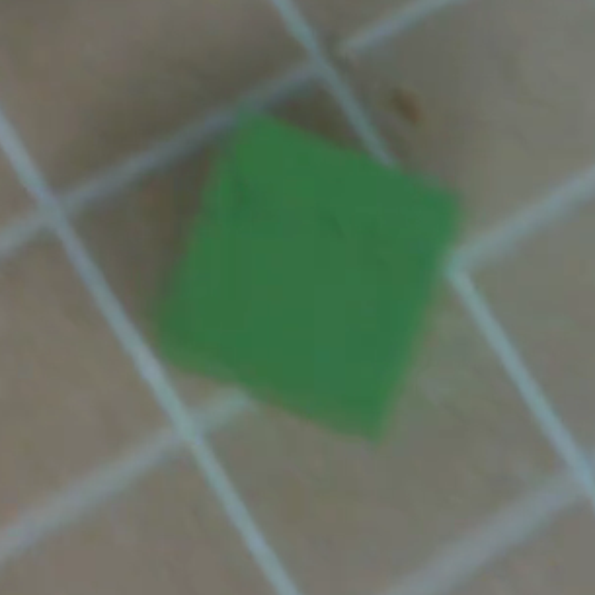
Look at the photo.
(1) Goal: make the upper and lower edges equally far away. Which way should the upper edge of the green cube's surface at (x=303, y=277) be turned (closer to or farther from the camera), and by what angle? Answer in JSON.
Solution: {"turn": "closer", "degrees": 12}
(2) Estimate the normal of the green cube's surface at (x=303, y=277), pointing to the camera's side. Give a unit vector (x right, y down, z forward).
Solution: (-0.03, -0.20, -0.98)
